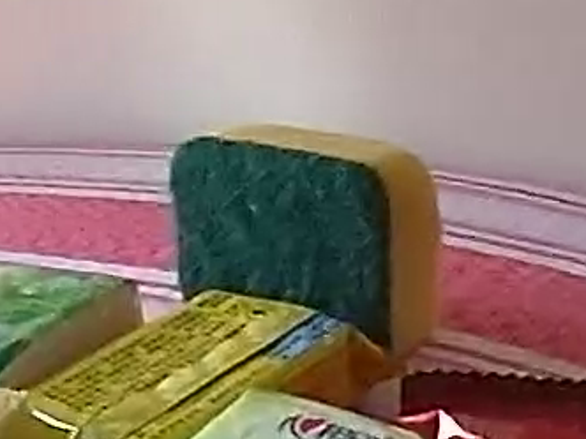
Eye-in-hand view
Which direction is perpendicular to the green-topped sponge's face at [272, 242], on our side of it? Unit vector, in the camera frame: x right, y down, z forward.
x=-0.62, y=0.15, z=-0.77
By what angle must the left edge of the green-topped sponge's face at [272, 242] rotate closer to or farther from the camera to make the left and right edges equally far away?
turn it closer to the camera by 40 degrees
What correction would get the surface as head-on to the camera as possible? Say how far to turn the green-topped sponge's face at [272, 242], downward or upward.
turn it upward by 13 degrees
